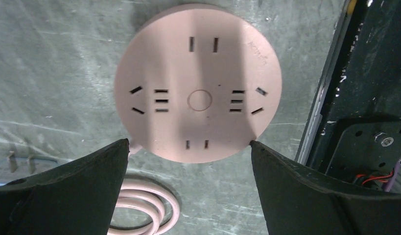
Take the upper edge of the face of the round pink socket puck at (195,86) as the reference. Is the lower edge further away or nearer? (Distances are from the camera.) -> further away
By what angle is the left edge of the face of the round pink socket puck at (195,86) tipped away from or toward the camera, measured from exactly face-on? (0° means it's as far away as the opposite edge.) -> 5° toward
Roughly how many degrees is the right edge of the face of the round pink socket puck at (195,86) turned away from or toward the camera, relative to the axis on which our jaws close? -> 6° away
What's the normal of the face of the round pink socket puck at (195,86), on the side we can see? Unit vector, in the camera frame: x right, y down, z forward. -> (0.10, 0.52, -0.85)
